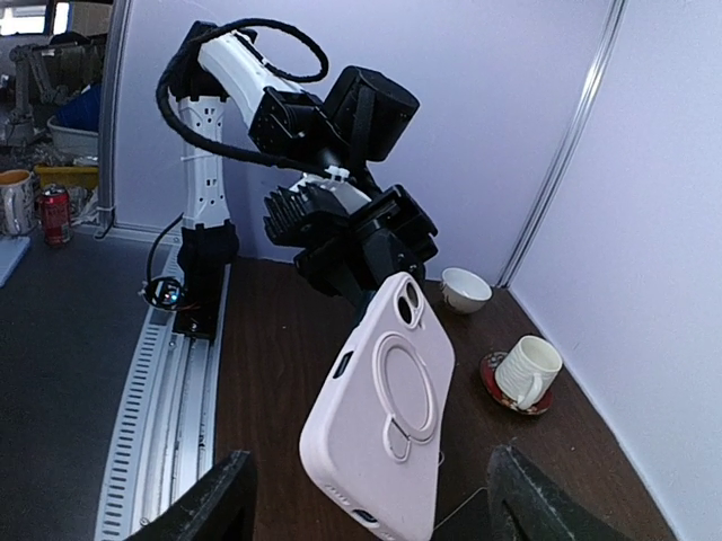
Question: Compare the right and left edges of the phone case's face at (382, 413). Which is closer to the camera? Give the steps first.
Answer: Normal (right, down, forward): x=0.78, y=-0.44, z=-0.44
Result: the left edge

